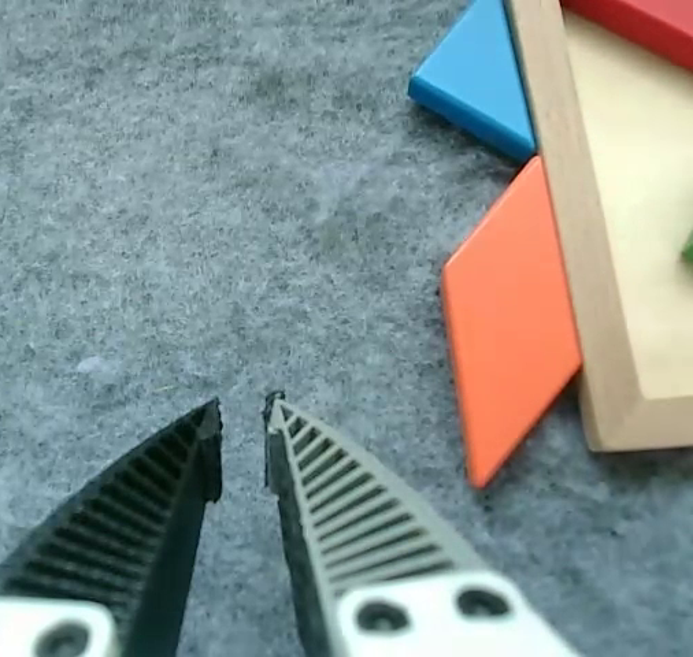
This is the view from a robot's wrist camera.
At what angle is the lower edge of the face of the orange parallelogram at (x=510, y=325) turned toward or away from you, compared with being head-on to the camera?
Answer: toward by 13°
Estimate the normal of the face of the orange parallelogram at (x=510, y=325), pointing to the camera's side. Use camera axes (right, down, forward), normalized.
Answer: (-0.02, -0.21, -0.98)
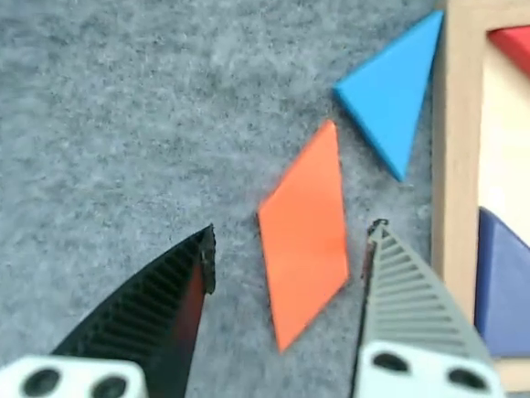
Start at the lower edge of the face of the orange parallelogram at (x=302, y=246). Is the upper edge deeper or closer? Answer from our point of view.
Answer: closer
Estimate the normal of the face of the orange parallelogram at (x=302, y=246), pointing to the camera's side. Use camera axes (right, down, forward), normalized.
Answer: (0.13, 0.21, -0.97)
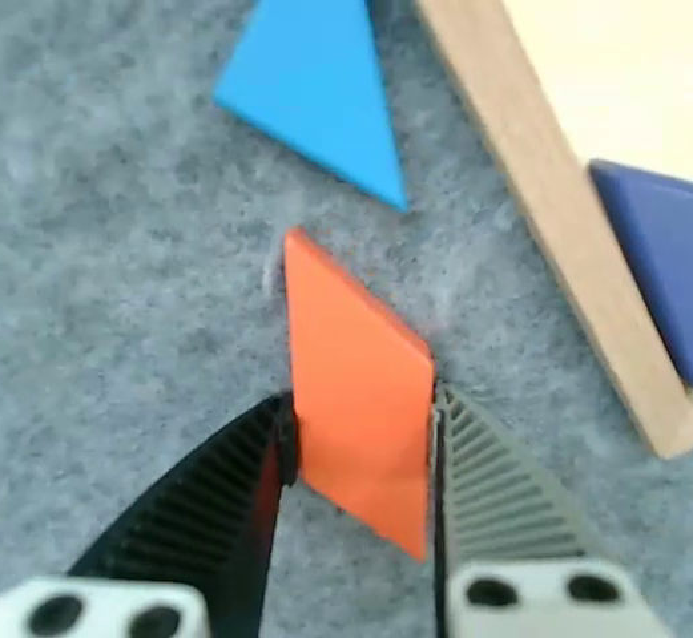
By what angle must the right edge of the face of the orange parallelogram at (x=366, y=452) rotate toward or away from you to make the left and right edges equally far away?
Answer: turn it away from me by 8°
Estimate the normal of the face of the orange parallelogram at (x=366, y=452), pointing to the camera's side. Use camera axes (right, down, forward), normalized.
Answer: (-0.14, 0.36, -0.92)
